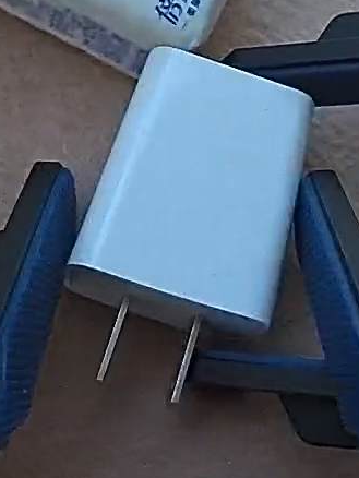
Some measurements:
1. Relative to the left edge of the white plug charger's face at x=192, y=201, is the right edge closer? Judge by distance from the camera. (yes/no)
no
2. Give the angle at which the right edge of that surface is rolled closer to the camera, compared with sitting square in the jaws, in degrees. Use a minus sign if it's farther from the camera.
-9
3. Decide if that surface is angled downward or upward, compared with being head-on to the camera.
up
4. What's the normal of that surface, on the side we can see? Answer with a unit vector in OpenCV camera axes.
(0.16, -0.24, -0.96)
